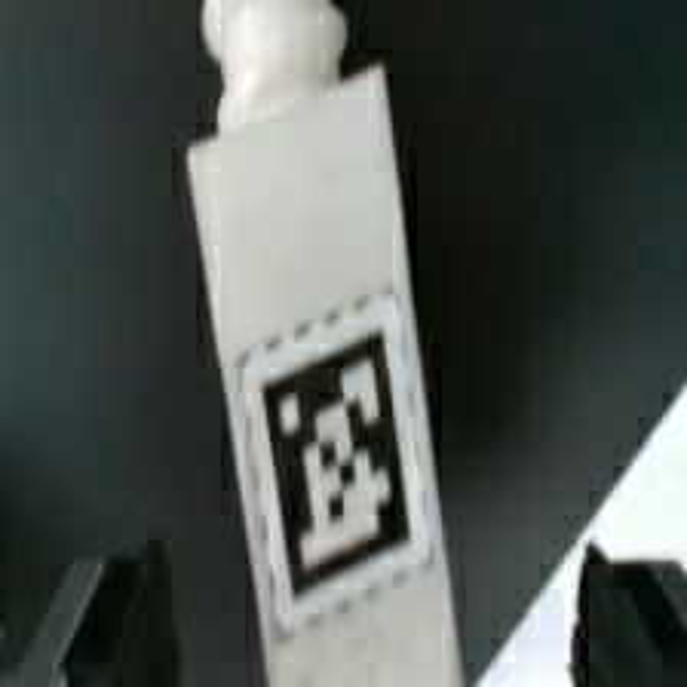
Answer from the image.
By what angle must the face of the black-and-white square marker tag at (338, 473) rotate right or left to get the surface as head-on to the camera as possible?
Turn it left by 3 degrees.
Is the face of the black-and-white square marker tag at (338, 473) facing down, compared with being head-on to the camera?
Yes.
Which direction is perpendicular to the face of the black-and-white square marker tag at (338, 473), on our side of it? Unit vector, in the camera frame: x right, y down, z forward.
(0.05, 0.11, -0.99)
